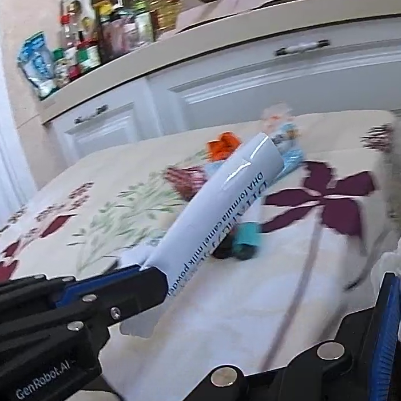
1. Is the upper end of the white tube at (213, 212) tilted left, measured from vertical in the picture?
no
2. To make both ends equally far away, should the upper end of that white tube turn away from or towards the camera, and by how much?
turn it towards the camera by 6 deg
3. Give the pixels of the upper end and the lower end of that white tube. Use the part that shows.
(274, 142) and (159, 286)
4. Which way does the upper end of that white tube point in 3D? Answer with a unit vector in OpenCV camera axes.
(0.66, -0.74, 0.10)
